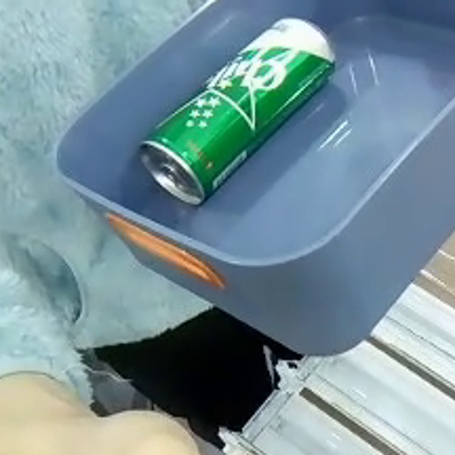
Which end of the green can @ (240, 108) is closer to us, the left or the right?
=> left
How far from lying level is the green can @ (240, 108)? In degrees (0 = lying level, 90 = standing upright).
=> 0°
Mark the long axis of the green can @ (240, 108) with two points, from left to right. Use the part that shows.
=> (161, 187) and (321, 33)
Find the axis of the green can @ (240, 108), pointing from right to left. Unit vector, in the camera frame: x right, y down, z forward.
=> x=-0.63, y=0.71, z=-0.32
